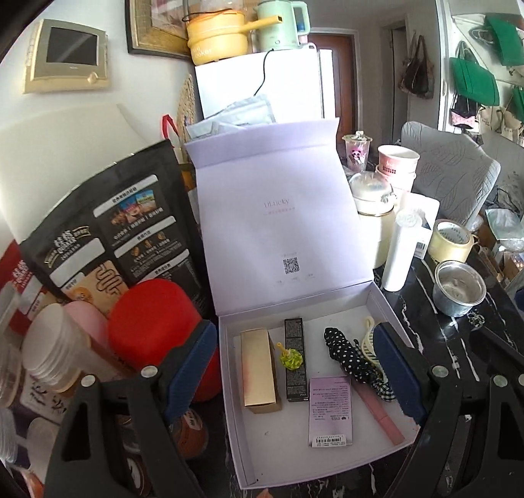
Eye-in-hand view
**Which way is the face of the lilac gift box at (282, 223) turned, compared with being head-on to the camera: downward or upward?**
Up.

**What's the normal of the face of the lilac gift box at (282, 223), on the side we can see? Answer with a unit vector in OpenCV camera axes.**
x=-0.06, y=-0.18, z=-0.98

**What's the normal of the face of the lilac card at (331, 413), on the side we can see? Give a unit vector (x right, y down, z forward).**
x=-0.16, y=-0.76, z=-0.63

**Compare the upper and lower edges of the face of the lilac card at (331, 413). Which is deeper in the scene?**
Upper.

